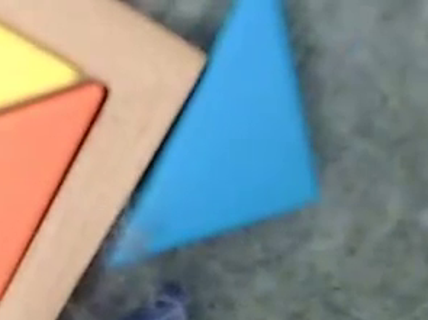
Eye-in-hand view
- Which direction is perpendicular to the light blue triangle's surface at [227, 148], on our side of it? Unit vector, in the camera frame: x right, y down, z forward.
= (0.13, 0.22, -0.97)
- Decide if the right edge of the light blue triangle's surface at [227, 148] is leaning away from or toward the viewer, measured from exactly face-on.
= away
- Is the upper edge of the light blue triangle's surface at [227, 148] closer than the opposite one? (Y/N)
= Y
